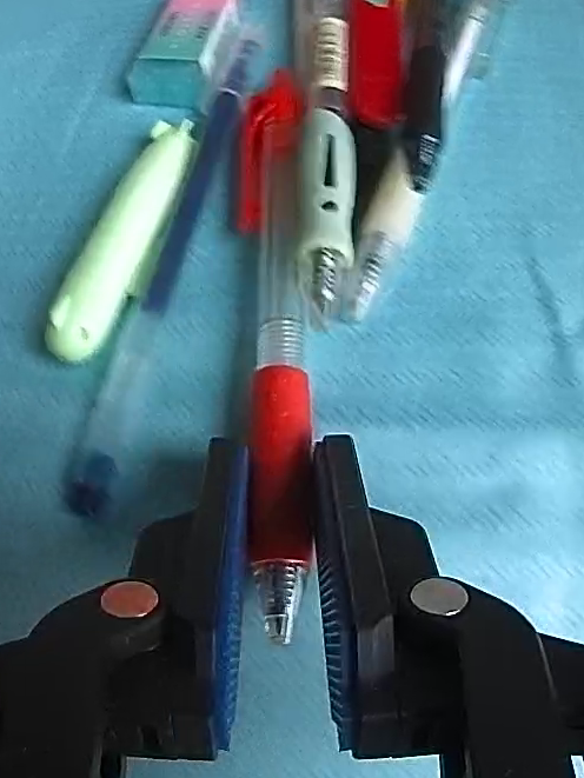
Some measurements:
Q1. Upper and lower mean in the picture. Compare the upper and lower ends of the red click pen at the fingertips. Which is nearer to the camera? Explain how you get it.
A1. Ends: upper column 267, row 71; lower column 288, row 643
Axis, lower to upper (right, down, forward): (-0.04, -0.86, 0.51)
Result: The lower end

